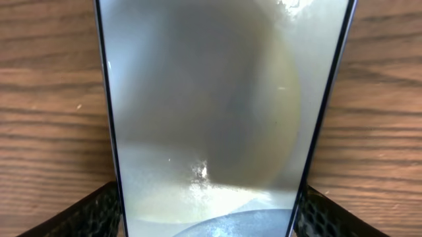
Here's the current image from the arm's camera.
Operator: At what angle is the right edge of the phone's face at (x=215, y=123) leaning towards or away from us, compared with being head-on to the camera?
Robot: 1° towards
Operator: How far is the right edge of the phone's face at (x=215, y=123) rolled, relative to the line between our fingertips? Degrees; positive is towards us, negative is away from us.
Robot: 2
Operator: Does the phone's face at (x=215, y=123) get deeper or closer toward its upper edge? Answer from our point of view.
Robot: closer
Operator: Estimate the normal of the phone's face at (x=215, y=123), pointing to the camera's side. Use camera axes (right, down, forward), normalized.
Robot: x=-0.04, y=0.38, z=-0.92
